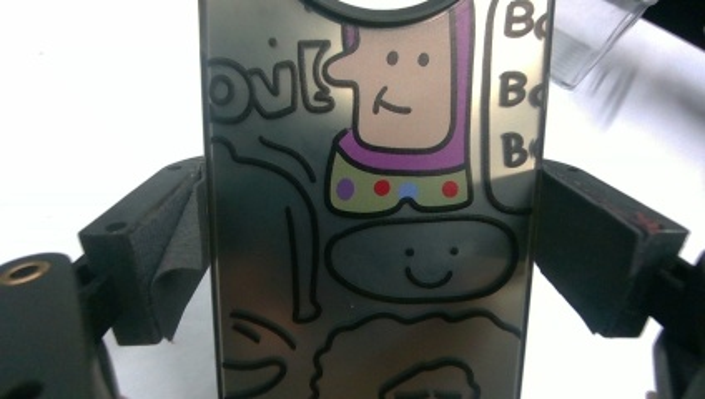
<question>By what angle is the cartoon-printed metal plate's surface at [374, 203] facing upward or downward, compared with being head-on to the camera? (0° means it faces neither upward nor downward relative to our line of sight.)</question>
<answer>Downward by 9°.</answer>
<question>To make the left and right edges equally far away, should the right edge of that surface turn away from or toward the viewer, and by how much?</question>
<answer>Turn it toward the viewer by 7°.</answer>
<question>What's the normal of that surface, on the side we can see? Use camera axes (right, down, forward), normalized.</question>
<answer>(0.06, 0.14, -0.99)</answer>
